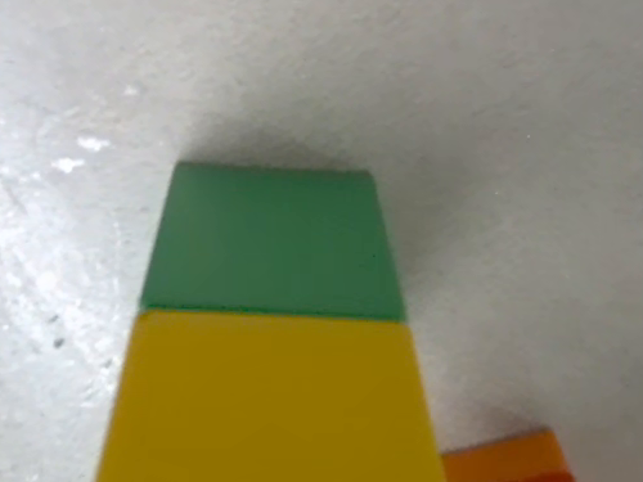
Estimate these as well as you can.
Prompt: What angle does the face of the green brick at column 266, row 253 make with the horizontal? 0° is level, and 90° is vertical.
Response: 86°

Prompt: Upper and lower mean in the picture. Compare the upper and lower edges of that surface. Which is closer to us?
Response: Lower

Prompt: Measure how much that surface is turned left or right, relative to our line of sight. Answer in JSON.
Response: {"direction": "right", "degrees": 6}

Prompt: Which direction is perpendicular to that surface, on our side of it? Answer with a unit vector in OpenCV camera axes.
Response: x=0.09, y=-0.85, z=-0.52

